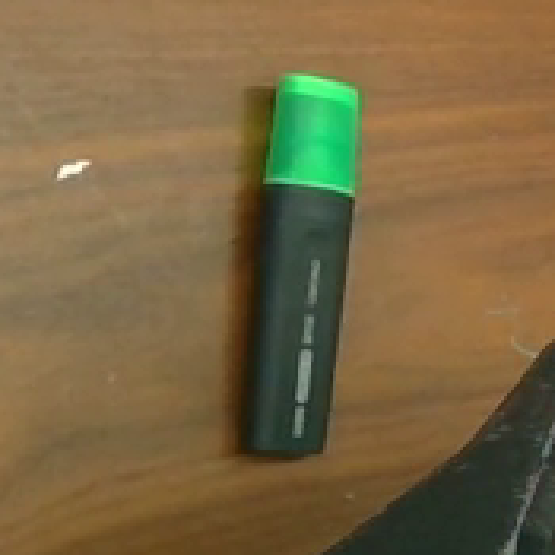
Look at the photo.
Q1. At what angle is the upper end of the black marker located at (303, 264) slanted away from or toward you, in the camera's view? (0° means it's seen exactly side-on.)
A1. away by 7 deg

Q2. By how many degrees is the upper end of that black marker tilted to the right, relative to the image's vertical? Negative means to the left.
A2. 5

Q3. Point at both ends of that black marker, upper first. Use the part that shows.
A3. (321, 75) and (286, 458)

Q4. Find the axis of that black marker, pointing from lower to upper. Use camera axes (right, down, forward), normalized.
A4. (0.08, -0.99, 0.10)

